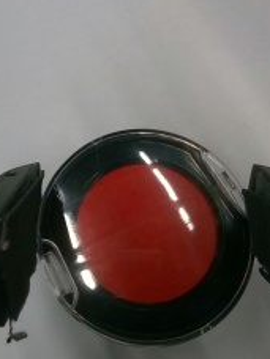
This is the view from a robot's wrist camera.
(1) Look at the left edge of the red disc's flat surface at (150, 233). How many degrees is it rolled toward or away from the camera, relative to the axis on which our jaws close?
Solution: 0 deg
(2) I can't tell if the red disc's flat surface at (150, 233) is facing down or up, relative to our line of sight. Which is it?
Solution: up
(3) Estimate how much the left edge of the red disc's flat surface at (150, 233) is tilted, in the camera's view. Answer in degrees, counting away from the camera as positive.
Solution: -7
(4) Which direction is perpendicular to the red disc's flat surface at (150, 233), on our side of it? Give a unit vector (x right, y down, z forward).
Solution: x=0.07, y=-0.34, z=-0.94
